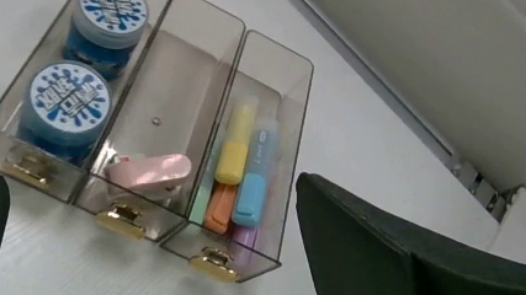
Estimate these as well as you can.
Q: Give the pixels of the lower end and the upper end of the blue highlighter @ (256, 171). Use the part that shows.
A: (244, 226) and (268, 117)
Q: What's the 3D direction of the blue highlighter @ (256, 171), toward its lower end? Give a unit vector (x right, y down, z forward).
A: x=-0.16, y=0.73, z=-0.66
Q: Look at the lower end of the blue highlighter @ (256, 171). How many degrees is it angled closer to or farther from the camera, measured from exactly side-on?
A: closer by 39°
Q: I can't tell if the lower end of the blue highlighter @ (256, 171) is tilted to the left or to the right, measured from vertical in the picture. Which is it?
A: left
